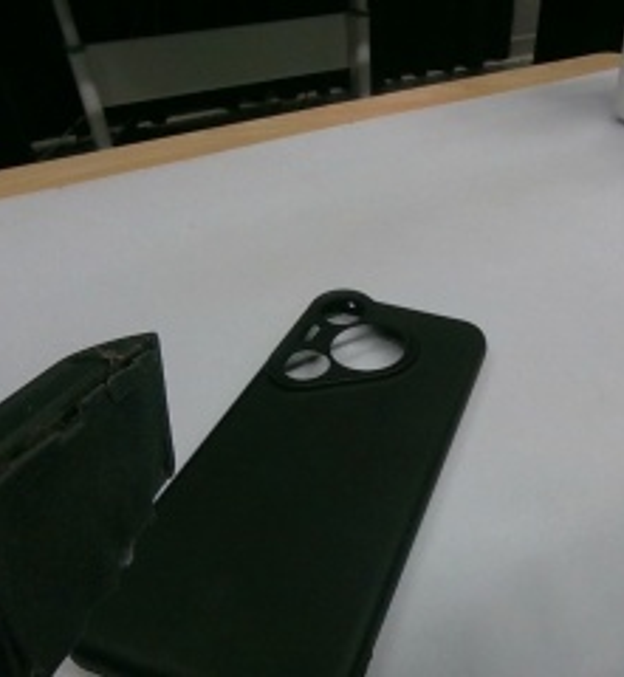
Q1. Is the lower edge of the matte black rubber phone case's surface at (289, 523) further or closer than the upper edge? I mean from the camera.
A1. closer

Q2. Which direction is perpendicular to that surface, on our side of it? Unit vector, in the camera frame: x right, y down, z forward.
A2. [-0.07, -0.77, -0.63]

